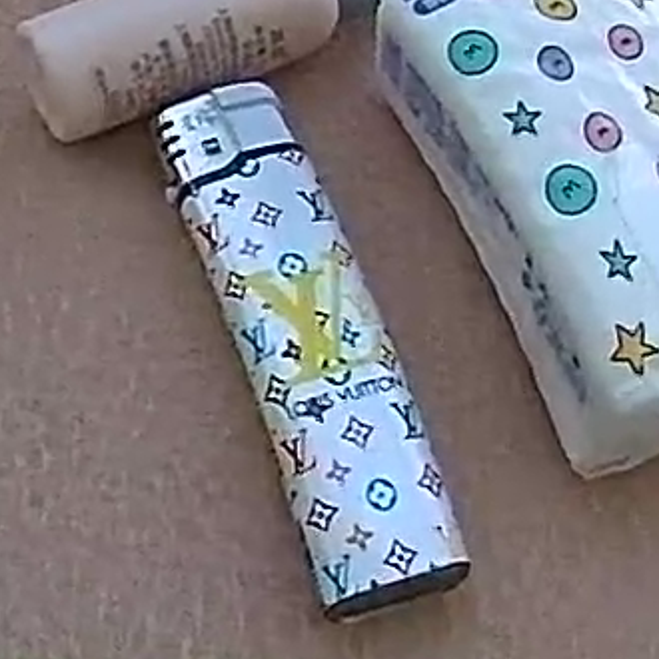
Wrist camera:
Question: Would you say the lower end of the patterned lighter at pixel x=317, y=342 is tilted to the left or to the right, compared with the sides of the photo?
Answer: right

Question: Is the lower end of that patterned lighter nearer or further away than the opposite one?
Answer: nearer

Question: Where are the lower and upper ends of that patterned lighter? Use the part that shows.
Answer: x=400, y=605 and x=208, y=89

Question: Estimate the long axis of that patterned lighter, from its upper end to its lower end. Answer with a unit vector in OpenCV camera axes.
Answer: x=0.34, y=0.84, z=-0.42

